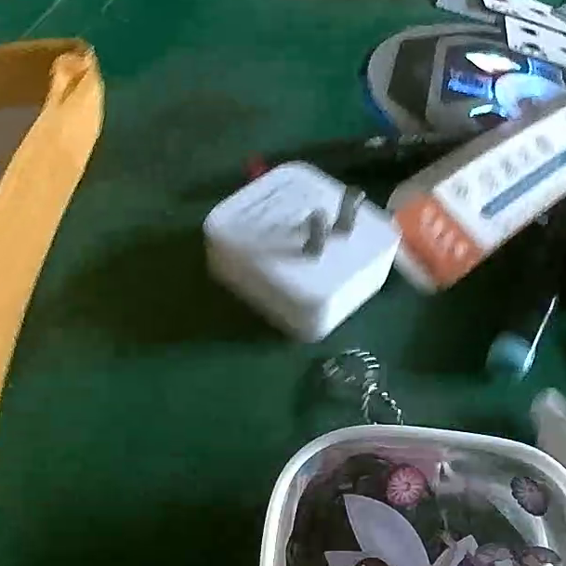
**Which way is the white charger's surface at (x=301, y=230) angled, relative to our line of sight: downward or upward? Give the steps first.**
Normal (right, down, forward): [0.05, -0.58, -0.81]
Result: up

